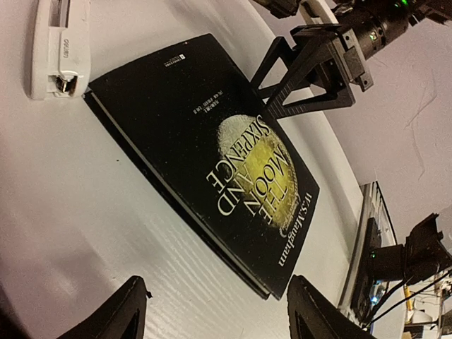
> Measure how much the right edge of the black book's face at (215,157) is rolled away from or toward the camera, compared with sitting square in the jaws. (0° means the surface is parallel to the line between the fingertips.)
Away from the camera by 37 degrees
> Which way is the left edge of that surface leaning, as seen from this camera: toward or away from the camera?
Toward the camera
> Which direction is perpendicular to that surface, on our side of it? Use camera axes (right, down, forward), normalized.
x=0.62, y=-0.29, z=-0.73
